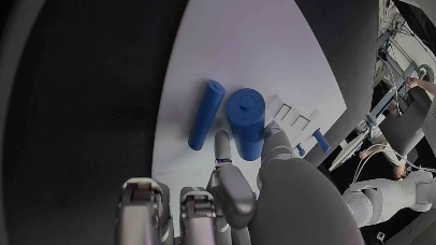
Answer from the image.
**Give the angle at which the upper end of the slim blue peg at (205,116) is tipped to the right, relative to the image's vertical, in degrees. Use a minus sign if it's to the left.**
22

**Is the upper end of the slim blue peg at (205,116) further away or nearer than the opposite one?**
Nearer.

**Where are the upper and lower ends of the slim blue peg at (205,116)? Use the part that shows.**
(219,83) and (192,149)

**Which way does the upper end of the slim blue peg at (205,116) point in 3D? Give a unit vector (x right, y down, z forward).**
x=0.42, y=-0.74, z=-0.52

